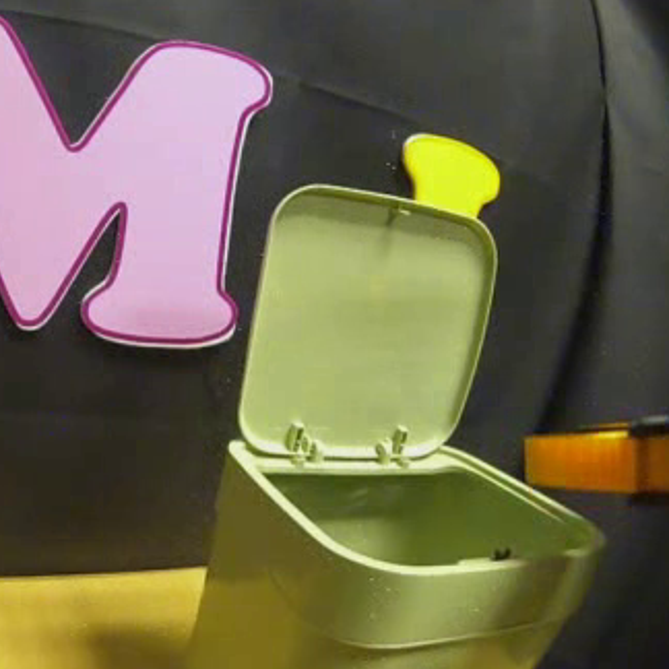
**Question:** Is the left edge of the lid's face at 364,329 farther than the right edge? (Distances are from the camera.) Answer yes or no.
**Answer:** No

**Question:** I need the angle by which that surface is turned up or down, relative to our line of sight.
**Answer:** Down by 13°

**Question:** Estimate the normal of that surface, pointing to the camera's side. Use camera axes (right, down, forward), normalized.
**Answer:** x=0.47, y=0.20, z=-0.86

